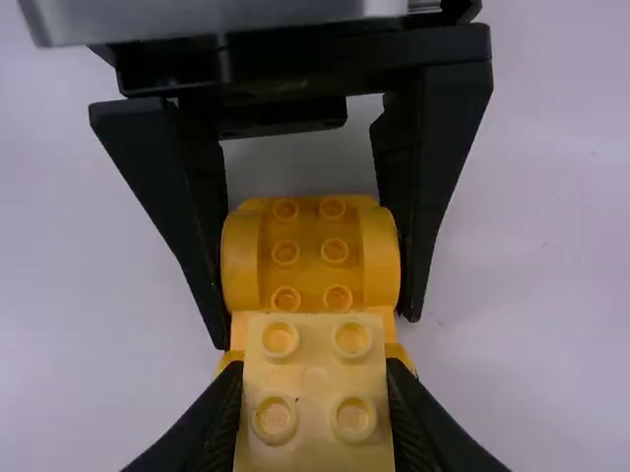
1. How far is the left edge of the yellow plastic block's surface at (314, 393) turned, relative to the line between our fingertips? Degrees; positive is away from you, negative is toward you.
0
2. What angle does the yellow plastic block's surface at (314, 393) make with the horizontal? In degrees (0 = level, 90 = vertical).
4°
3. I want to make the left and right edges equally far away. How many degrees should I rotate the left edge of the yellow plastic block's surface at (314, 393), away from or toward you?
turn it 1° toward me
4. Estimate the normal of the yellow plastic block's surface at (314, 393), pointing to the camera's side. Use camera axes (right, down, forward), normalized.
(-0.01, -0.50, -0.86)
